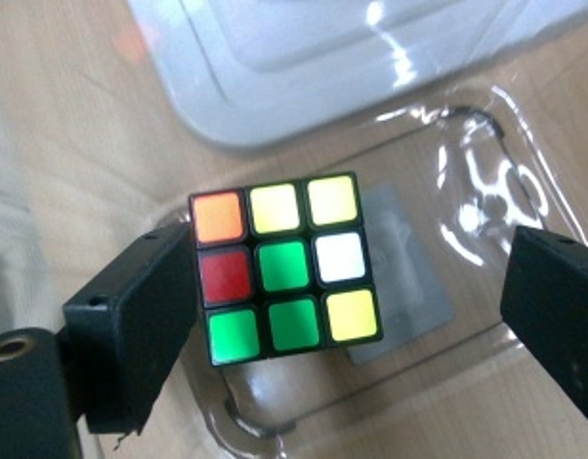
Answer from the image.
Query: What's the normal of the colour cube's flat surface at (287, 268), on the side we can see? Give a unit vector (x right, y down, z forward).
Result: [0.00, -0.15, -0.99]
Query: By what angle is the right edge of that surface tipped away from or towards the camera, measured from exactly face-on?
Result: 1 deg towards the camera
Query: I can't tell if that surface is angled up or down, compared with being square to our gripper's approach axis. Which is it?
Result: up
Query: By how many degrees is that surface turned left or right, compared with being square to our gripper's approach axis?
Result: 2 deg right
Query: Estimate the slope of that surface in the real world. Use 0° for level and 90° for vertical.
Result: 1 deg
